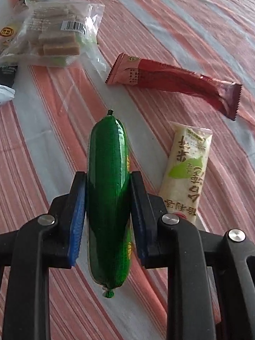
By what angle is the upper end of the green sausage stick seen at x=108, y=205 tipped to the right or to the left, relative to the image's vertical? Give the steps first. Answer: Ends: upper x=106, y=110; lower x=110, y=297
Result: 1° left.
